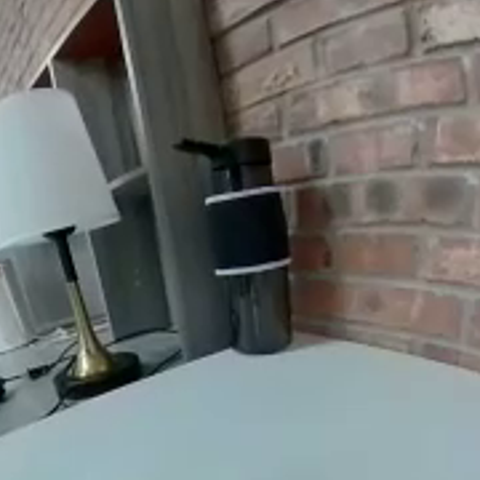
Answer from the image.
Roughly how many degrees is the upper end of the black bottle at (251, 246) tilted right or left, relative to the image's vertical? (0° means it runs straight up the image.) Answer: 9° left
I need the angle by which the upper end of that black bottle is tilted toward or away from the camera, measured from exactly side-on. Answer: 2° toward
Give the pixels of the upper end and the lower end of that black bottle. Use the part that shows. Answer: (232, 132) and (265, 352)
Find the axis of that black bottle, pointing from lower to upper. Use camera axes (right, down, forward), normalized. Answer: [-0.16, -0.99, -0.02]
